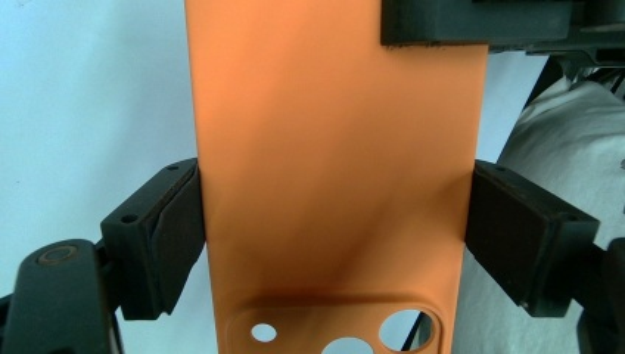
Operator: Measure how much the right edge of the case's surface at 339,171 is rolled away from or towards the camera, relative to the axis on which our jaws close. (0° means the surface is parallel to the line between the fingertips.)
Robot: away from the camera by 2°
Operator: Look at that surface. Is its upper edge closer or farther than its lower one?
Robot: closer
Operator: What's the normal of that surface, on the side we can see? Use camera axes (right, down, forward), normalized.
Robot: x=0.04, y=0.25, z=-0.97
